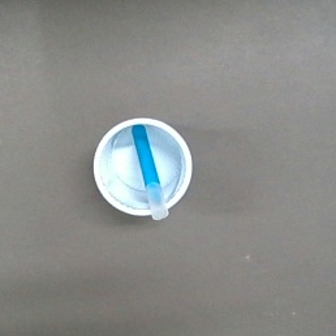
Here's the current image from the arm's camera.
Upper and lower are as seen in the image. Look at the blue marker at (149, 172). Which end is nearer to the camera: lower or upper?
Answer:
Lower.
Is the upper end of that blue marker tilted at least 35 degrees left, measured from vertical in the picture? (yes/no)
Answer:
No.
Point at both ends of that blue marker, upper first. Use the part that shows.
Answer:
(137, 124) and (161, 219)
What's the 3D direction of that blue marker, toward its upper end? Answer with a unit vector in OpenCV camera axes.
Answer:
[-0.20, -0.69, 0.70]
